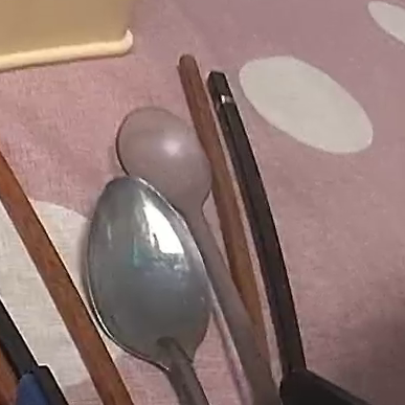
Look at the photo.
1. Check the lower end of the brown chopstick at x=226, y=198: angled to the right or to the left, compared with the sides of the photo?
to the right
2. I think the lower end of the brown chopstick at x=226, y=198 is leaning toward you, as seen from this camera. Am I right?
yep
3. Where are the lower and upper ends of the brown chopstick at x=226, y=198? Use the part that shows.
x=258, y=345 and x=182, y=55
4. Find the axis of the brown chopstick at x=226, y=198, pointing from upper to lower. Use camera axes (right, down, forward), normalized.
(0.17, 0.72, -0.67)
